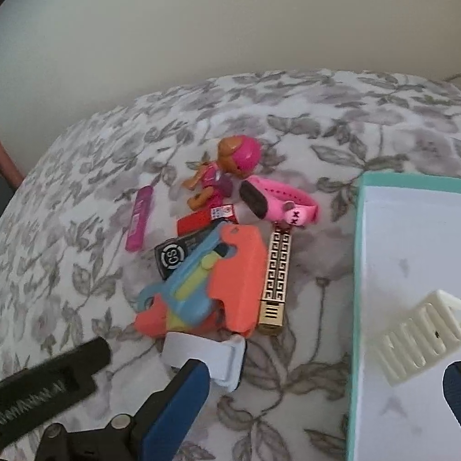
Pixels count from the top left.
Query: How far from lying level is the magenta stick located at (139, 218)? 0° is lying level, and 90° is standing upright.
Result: 0°.
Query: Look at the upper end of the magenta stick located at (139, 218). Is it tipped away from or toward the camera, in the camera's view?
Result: Away.
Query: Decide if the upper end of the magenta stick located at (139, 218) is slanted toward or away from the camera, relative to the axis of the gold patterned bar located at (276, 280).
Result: Away.
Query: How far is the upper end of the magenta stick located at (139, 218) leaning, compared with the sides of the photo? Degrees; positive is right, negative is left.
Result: 13
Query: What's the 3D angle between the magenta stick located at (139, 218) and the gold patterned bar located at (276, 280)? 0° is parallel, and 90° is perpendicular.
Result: 15°.
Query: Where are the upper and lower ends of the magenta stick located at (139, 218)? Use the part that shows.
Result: (148, 184) and (132, 252)
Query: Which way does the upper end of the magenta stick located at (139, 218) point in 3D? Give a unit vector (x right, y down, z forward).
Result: [-0.04, -0.77, 0.63]
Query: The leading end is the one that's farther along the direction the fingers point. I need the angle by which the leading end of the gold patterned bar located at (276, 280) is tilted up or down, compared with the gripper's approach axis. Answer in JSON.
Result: {"direction": "up", "degrees": 48}
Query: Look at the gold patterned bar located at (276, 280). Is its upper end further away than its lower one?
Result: Yes.
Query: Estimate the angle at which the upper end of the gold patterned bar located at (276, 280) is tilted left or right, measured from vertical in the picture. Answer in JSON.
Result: {"direction": "right", "degrees": 7}
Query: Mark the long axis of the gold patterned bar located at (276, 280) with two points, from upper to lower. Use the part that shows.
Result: (283, 226) and (269, 334)
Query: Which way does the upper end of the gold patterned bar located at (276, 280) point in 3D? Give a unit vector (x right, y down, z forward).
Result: [0.21, -0.80, 0.56]
